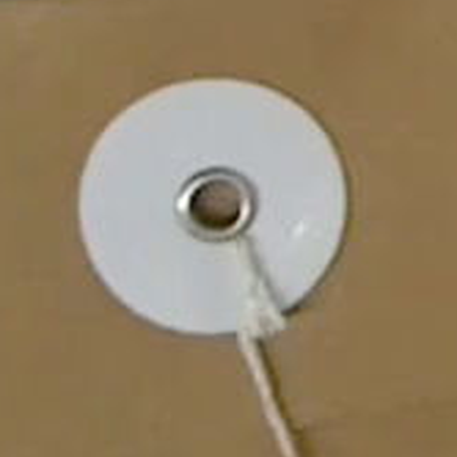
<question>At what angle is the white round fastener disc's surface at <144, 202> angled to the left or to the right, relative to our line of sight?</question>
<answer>17° left</answer>
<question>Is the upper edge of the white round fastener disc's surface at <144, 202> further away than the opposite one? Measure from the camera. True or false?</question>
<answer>false</answer>
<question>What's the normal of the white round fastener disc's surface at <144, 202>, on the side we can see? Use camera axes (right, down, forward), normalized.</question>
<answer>x=-0.23, y=0.46, z=-0.86</answer>
